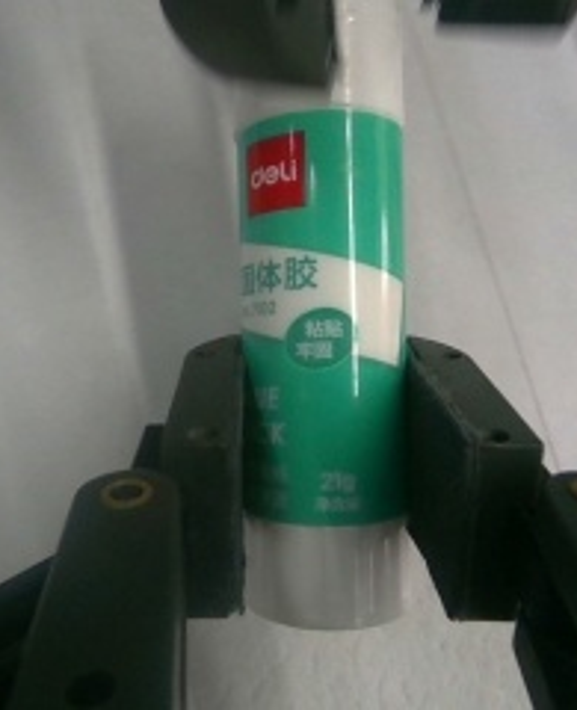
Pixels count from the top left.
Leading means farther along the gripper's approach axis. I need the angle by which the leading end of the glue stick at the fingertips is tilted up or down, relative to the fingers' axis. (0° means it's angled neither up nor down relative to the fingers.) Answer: Up by 72 degrees.
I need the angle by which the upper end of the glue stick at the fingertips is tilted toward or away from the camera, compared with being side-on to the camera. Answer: Away from the camera by 4 degrees.
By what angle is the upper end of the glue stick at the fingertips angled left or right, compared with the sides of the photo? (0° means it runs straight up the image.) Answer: Right by 1 degree.
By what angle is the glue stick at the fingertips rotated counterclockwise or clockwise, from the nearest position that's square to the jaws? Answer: Clockwise by 1 degree.
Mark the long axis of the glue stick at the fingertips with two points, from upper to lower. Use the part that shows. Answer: (329, 1) and (318, 628)
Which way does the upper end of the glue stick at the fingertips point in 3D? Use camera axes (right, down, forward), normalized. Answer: (0.02, -1.00, 0.00)
